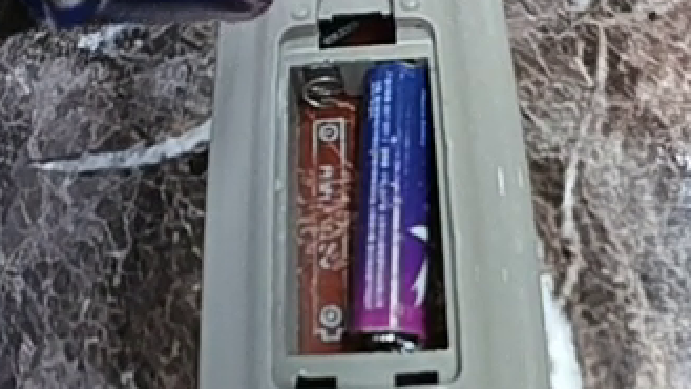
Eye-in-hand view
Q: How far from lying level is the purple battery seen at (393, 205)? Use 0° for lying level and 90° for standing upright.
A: 0°
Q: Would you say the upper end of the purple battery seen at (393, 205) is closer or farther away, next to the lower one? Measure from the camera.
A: farther away
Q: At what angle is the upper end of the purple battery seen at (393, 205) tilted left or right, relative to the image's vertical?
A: right by 1°
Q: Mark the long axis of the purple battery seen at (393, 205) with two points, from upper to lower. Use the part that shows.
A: (395, 62) and (391, 348)
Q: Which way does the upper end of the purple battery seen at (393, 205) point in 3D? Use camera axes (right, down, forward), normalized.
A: x=0.04, y=-0.91, z=0.41
